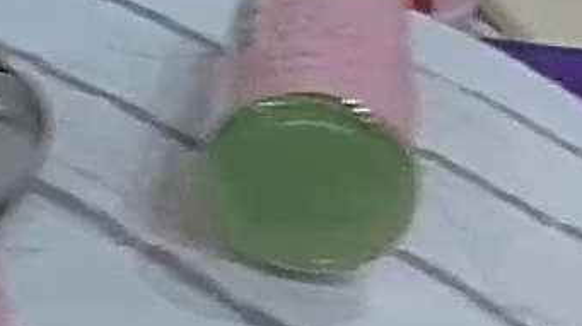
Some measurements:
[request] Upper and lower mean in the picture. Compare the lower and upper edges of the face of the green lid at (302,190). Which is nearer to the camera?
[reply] The upper edge.
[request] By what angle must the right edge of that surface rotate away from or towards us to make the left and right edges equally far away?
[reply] Turn it away from us by 1 deg.
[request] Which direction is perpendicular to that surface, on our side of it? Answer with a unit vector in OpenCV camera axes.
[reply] [-0.03, 0.50, -0.87]
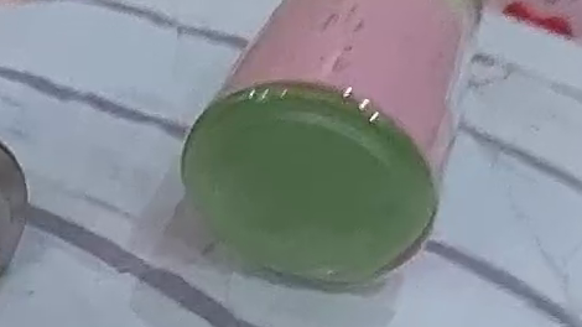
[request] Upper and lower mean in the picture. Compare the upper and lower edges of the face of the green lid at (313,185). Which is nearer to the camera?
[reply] The upper edge.
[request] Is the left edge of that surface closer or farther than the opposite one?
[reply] Farther.
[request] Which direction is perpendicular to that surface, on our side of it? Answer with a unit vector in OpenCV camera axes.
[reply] [-0.23, 0.49, -0.84]
